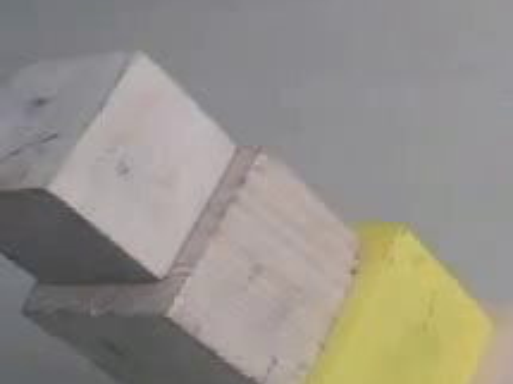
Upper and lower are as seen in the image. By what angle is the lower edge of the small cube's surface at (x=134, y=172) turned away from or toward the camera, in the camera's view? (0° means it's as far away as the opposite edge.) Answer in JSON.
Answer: {"direction": "toward", "degrees": 6}
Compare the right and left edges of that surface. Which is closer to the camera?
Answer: the left edge
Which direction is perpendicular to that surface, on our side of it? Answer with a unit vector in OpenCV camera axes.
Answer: [0.73, -0.07, -0.68]
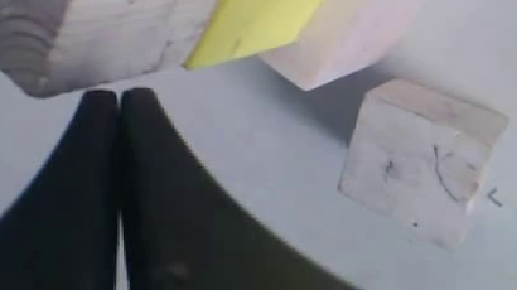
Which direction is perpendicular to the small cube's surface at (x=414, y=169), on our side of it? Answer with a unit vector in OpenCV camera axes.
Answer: [-0.50, 0.26, -0.82]
